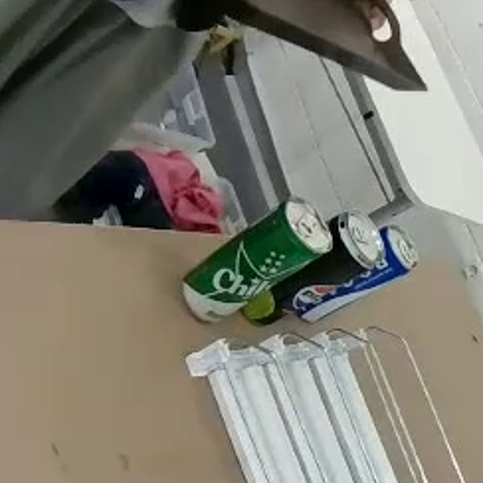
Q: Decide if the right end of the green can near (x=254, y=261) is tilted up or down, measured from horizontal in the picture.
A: up
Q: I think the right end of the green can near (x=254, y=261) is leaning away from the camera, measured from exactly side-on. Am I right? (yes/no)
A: no
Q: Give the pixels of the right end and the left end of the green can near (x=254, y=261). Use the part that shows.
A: (x=320, y=216) and (x=189, y=308)
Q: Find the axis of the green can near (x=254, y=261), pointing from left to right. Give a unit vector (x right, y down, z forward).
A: [0.69, -0.50, -0.52]
